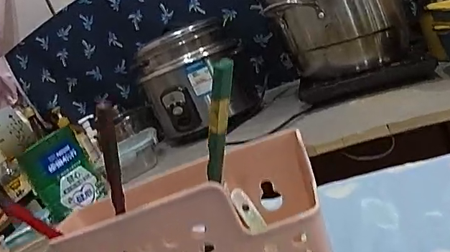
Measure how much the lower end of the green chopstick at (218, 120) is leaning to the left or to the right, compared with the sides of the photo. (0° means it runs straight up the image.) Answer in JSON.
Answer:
{"direction": "left", "degrees": 4}
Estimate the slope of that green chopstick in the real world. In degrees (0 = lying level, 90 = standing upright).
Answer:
60°
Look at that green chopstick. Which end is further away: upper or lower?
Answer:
lower
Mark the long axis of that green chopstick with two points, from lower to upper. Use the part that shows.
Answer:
(214, 182) and (224, 57)
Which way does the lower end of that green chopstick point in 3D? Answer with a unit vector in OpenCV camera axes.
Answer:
x=-0.07, y=0.89, z=0.45
